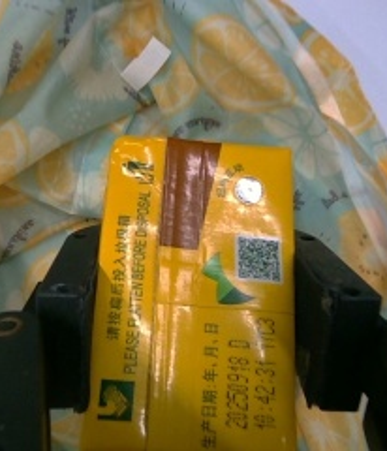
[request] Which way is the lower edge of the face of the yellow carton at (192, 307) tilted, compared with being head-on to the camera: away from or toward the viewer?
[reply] toward the viewer
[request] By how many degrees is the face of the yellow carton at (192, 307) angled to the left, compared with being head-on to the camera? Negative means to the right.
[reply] -6
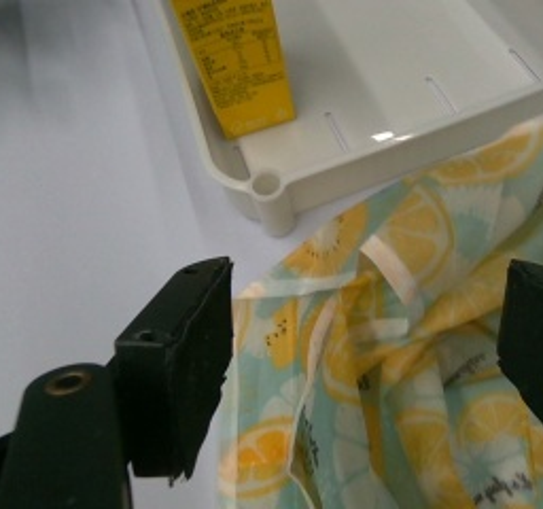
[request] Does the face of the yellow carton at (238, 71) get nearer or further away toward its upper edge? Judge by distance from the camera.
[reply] nearer
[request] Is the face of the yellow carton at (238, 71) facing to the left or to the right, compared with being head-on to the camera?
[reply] to the right
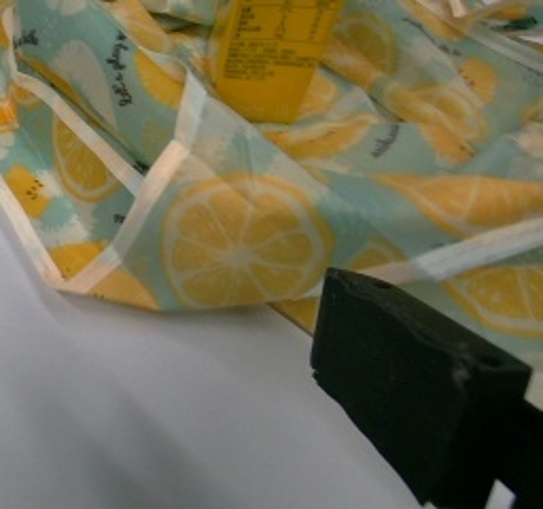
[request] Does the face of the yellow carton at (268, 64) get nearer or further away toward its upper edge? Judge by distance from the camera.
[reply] nearer
